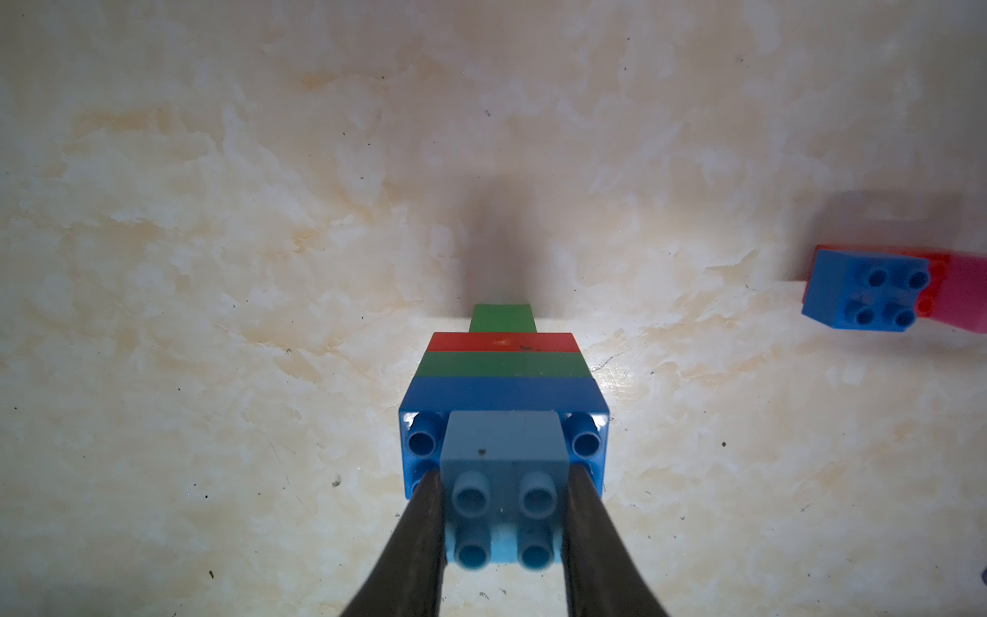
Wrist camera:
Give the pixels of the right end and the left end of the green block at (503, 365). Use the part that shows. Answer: (591, 366) and (416, 363)
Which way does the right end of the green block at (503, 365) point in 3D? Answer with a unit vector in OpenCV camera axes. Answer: [1.00, 0.01, -0.05]
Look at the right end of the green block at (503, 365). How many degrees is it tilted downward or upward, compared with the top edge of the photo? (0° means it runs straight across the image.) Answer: 1° down.
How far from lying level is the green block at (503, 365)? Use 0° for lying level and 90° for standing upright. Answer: 3°.
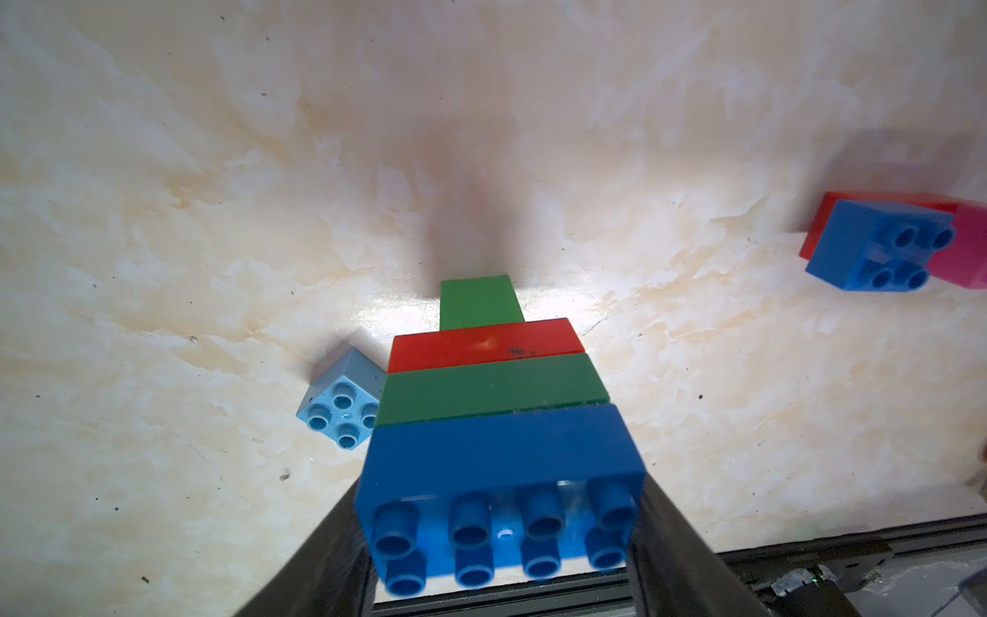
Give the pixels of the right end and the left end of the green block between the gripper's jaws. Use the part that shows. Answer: (605, 376) and (375, 402)
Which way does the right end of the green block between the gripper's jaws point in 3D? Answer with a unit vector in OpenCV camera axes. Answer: [0.99, -0.08, 0.10]
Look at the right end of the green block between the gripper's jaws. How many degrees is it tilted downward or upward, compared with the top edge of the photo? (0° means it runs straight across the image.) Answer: 6° up.
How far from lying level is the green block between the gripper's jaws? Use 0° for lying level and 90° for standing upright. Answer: 1°.
